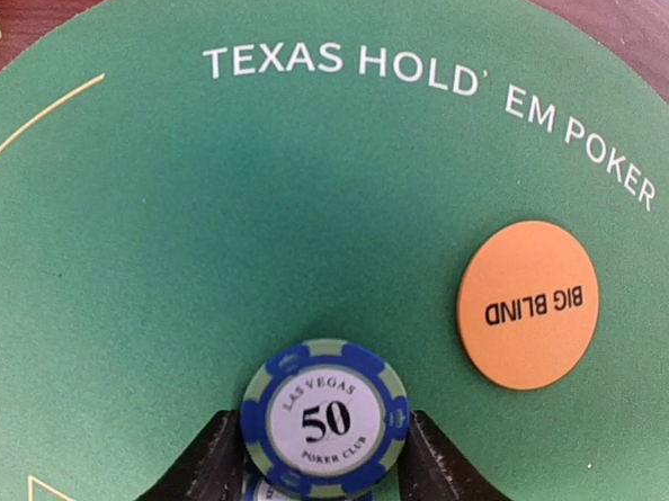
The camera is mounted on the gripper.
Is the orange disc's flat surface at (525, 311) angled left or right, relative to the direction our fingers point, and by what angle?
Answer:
right by 2°
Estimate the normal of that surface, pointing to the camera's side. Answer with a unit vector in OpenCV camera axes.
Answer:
(0.07, -0.09, -0.99)
